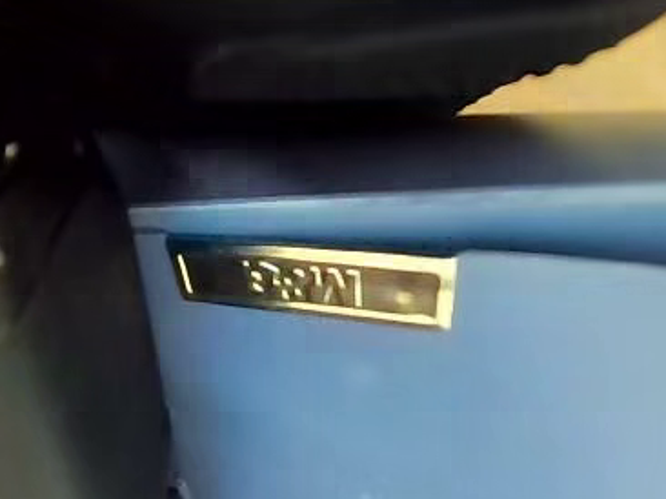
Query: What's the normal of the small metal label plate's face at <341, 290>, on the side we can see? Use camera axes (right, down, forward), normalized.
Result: [-0.10, 0.46, -0.88]
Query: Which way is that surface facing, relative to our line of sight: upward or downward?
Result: down
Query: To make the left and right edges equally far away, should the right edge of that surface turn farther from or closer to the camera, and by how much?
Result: turn it 6 degrees farther from the camera
